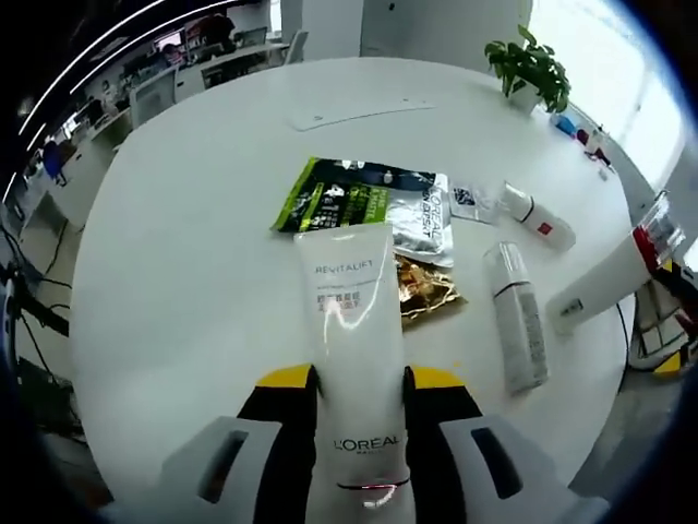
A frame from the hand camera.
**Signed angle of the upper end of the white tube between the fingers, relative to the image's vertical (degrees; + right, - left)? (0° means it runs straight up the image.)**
-6

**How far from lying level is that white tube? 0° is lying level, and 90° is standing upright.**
18°

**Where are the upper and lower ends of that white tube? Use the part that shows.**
[345, 226] and [371, 486]

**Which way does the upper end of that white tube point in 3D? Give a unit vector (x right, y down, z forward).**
[-0.09, -0.98, 0.20]

